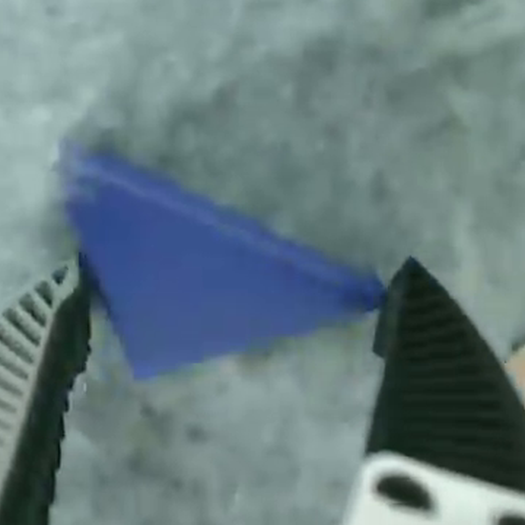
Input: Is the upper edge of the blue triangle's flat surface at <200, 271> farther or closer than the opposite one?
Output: closer
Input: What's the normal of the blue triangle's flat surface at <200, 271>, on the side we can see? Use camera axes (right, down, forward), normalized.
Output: [0.14, 0.46, -0.88]
